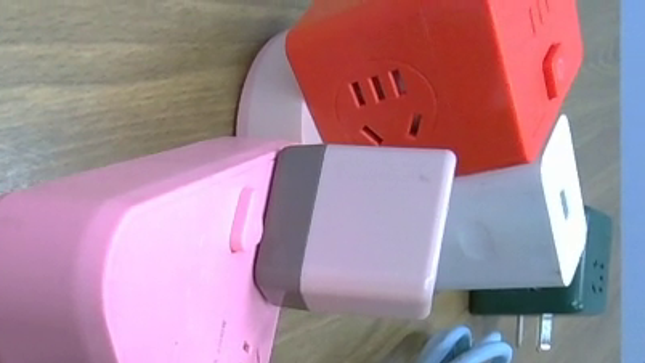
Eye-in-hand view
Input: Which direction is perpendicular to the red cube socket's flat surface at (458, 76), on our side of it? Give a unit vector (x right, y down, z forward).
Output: (-0.35, 0.56, -0.75)
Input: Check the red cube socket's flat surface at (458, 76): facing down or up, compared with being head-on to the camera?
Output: Down.
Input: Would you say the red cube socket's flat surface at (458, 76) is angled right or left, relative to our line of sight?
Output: Left.
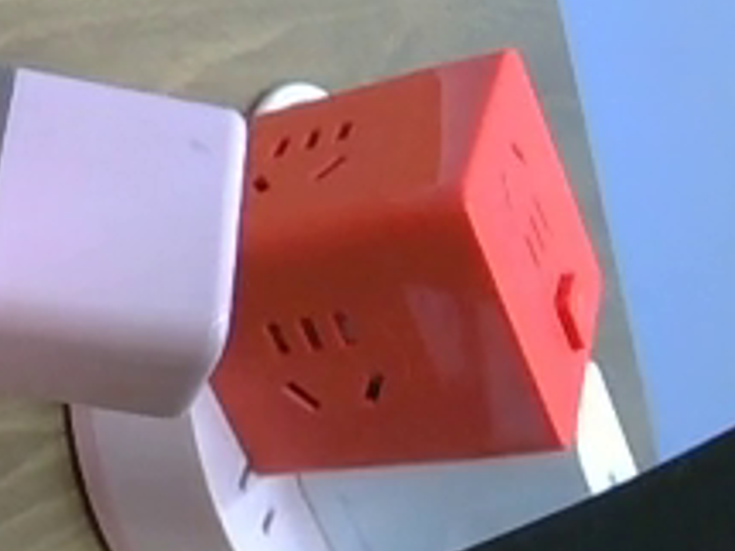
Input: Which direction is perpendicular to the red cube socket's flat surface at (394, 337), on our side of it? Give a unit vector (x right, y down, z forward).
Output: (-0.21, 0.53, -0.82)
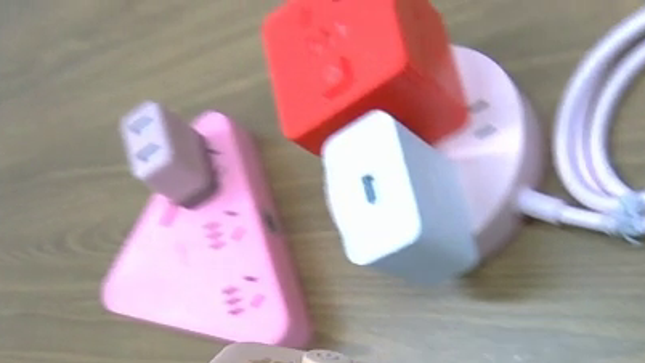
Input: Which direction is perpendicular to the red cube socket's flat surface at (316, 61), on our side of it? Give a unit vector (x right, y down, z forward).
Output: (-0.60, -0.27, -0.75)
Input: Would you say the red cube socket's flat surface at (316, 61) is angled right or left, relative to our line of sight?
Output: Left.
